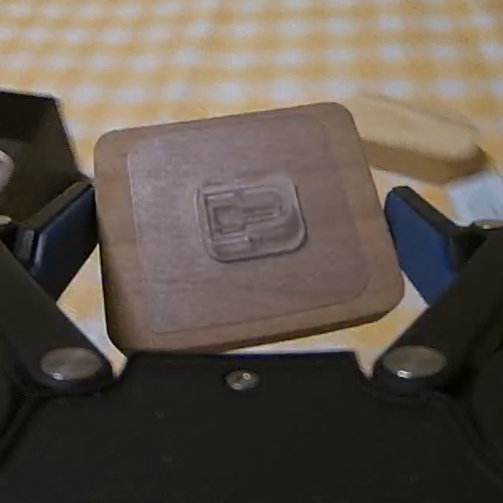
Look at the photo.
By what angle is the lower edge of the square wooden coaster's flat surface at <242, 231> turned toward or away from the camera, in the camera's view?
toward the camera by 25 deg
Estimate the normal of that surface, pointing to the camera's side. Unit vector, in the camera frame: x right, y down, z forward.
x=0.00, y=-0.40, z=-0.92
